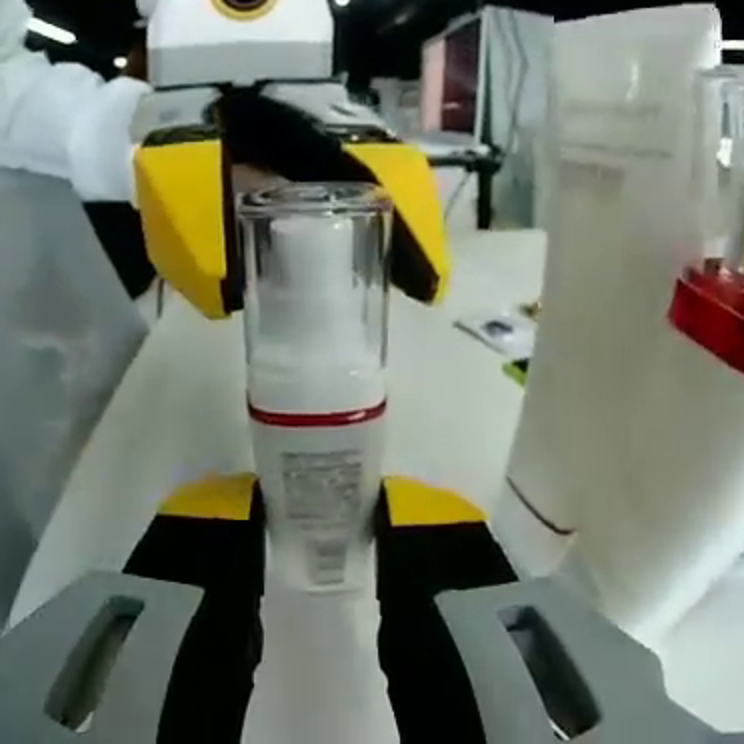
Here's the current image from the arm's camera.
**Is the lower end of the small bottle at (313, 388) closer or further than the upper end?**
further

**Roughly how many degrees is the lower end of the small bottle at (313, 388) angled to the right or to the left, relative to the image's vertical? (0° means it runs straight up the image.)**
4° right

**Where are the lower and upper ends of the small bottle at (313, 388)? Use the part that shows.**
(330, 590) and (300, 184)

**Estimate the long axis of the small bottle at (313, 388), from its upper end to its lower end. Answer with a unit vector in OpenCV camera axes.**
[0.03, 0.92, 0.38]

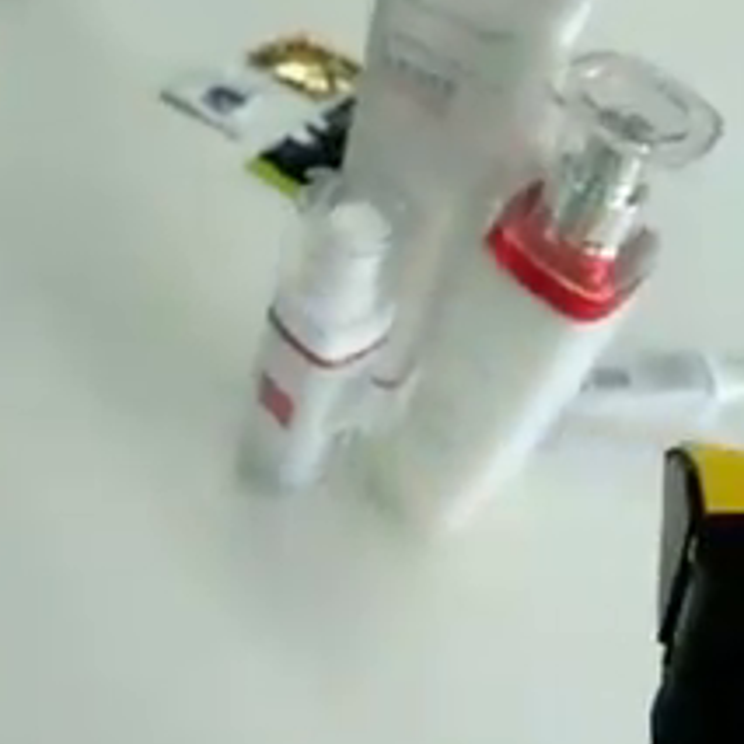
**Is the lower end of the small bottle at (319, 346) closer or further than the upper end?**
further

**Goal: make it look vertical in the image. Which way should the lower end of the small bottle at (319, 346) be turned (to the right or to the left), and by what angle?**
turn it 17° right

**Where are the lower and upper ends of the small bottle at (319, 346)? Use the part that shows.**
(273, 488) and (362, 202)

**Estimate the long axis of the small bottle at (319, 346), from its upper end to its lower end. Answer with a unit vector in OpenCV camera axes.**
[-0.25, 0.65, 0.72]

